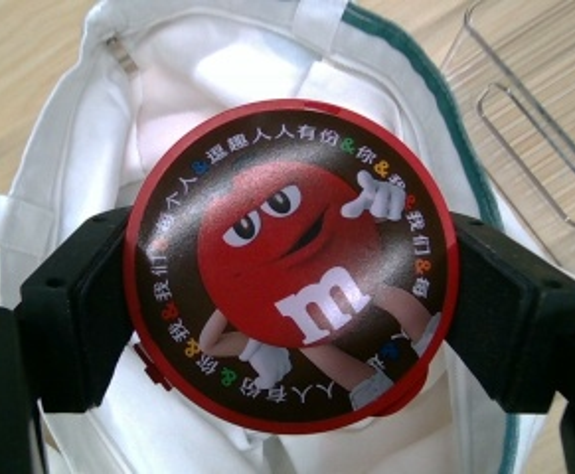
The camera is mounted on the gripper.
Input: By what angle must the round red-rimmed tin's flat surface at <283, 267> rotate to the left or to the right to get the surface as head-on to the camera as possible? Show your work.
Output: Normal (right, down, forward): [0.06, -0.03, -1.00]
Result: Turn it 3° left
